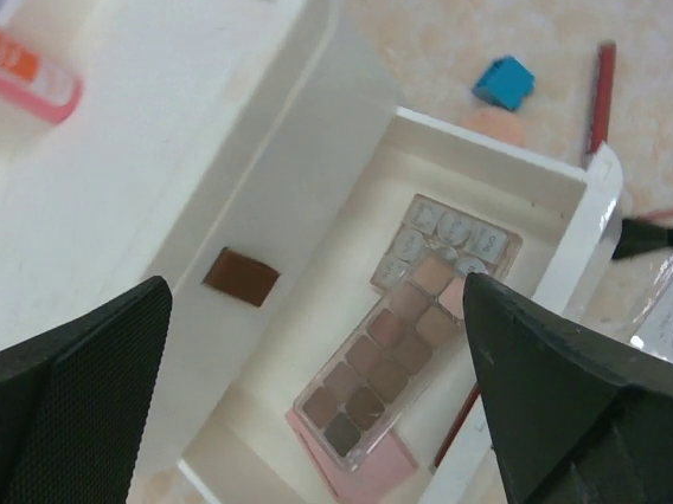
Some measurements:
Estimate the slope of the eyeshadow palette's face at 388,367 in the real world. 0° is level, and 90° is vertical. 3°
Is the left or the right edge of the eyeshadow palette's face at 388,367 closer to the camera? The right edge
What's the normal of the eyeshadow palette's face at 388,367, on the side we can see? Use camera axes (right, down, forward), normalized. (-0.45, -0.23, -0.86)
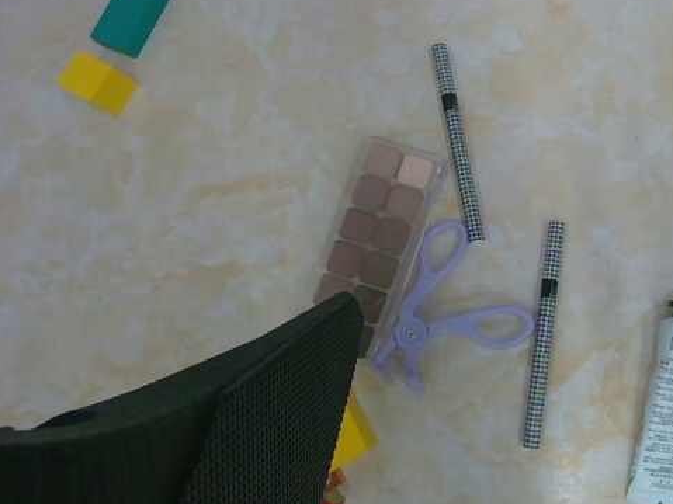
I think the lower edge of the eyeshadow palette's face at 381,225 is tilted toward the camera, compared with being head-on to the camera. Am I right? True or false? True
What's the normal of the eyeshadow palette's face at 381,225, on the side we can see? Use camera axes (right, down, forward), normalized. (-0.33, -0.19, -0.92)
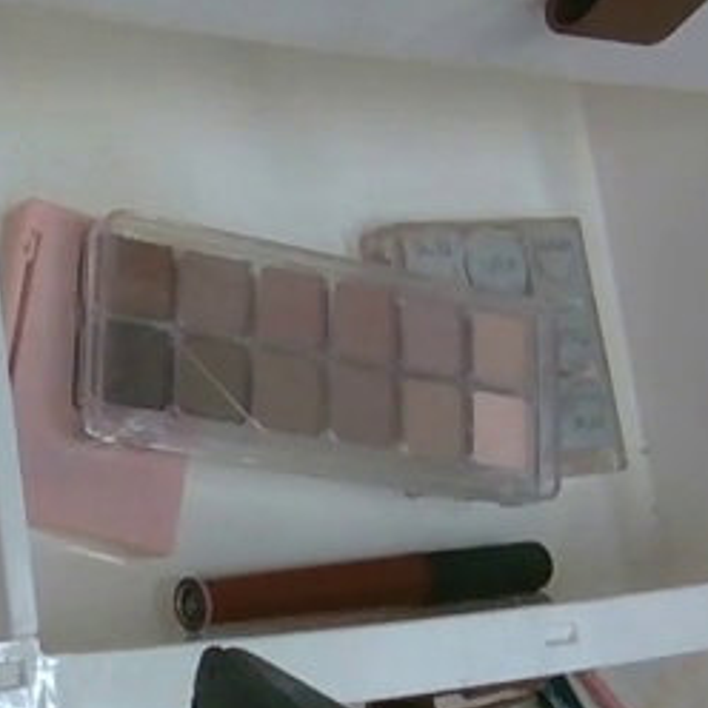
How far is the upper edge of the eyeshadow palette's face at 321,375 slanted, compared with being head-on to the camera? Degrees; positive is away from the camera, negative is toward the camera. 16
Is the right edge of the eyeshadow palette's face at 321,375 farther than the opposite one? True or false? True
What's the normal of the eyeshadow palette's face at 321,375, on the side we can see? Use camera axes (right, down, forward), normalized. (0.63, -0.23, -0.74)
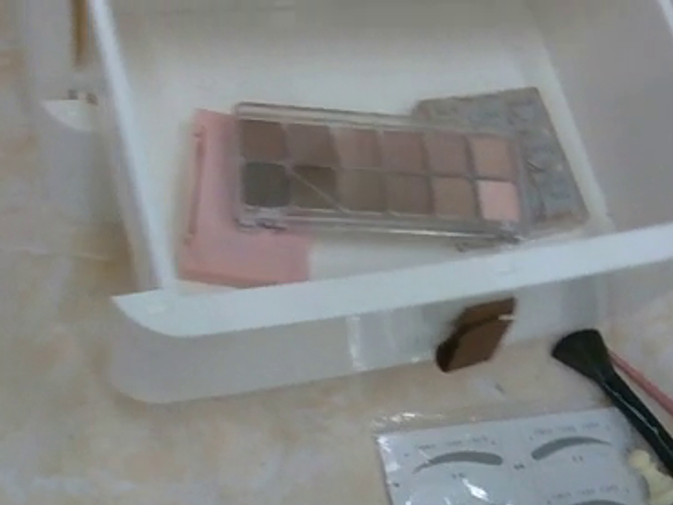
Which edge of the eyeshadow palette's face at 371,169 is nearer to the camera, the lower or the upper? The lower edge
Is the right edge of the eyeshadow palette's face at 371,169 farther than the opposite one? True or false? True
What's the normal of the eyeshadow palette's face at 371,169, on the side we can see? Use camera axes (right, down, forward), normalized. (0.30, -0.45, -0.84)
